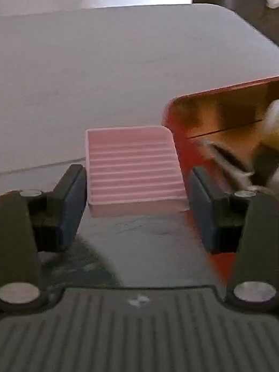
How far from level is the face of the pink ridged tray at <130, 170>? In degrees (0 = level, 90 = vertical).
2 deg
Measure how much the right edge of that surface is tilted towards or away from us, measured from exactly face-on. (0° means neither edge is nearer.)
Away by 1 deg
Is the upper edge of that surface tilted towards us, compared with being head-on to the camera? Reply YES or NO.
NO
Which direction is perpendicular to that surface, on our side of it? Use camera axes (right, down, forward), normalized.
(0.03, -0.63, -0.78)
